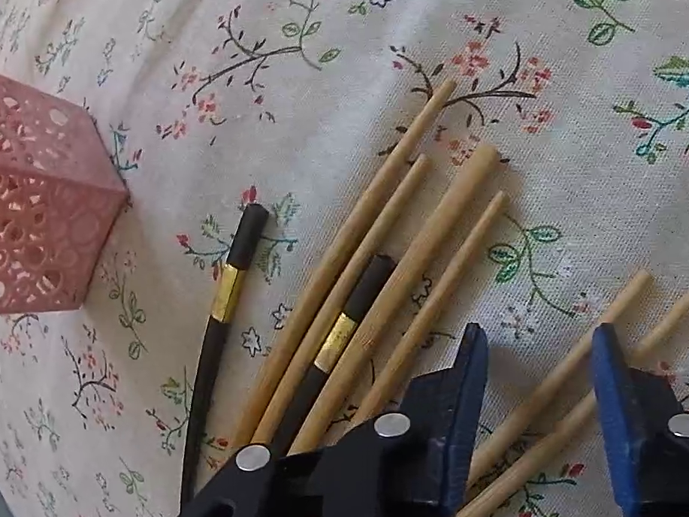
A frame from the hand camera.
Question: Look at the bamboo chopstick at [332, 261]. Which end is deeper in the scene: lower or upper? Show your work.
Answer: Ends: upper [454, 80]; lower [234, 453]
Axis, lower to upper (right, down, forward): [0.52, -0.82, -0.23]
Result: The lower end.

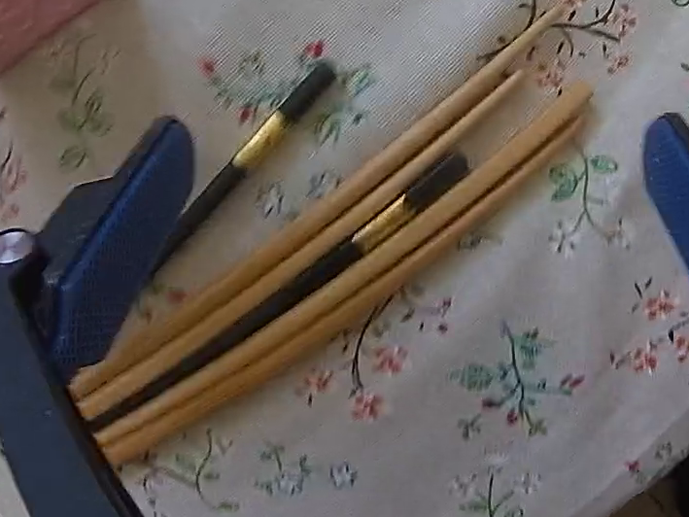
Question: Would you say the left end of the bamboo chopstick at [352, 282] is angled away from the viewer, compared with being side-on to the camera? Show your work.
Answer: Ends: left [97, 440]; right [588, 86]
Axis, right to left (right, down, forward): [-0.78, 0.60, 0.18]
Result: Yes.

